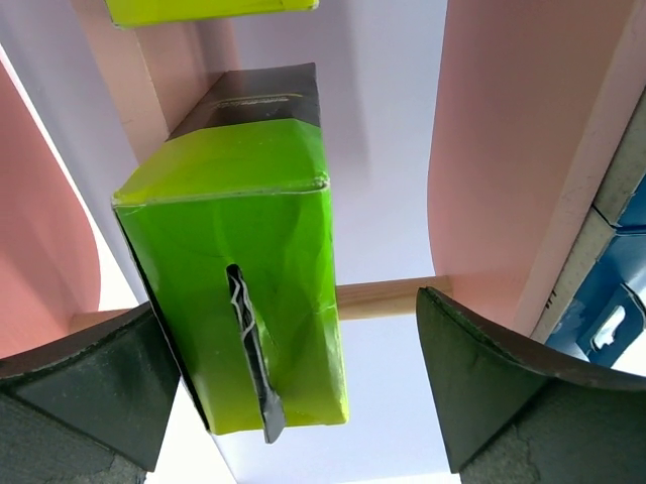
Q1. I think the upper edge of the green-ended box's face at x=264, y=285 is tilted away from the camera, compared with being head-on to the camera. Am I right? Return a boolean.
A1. false

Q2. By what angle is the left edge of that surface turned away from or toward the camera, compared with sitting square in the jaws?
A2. toward by 3°

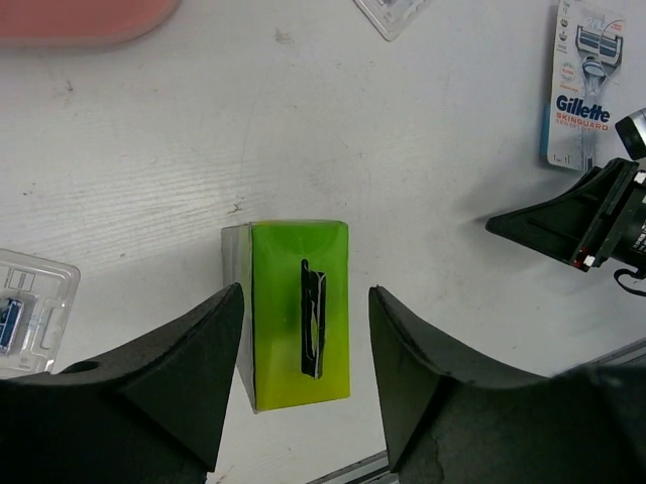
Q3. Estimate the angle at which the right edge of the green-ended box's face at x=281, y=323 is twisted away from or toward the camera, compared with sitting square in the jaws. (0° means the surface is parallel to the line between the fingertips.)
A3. away by 14°

